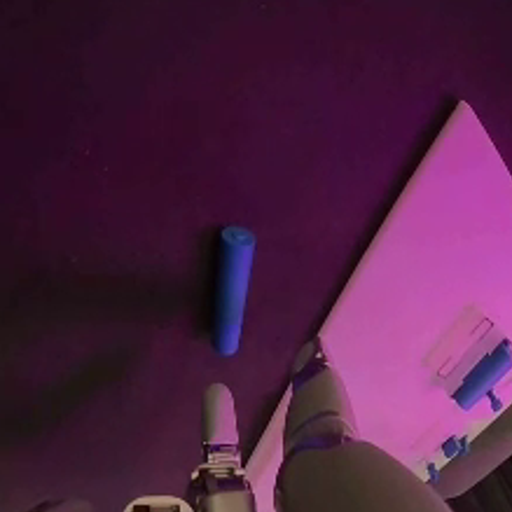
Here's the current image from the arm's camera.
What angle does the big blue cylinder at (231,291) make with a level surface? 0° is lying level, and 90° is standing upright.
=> 3°
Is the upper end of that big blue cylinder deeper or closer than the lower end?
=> Closer
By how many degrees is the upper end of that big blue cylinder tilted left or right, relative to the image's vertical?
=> Right by 7°
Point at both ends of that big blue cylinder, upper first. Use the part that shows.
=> (240,227) and (224,354)
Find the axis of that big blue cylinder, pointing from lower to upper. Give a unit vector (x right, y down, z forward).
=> [0.18, -0.84, -0.51]
